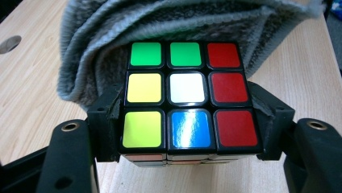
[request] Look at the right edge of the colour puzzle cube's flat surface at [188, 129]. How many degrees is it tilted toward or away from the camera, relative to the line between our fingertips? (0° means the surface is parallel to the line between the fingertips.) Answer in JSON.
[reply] {"direction": "none", "degrees": 0}
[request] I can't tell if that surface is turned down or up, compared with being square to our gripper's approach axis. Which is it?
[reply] Up
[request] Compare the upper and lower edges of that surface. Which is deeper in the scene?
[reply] Upper
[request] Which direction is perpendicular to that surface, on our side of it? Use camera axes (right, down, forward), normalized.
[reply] x=0.00, y=-0.43, z=-0.91
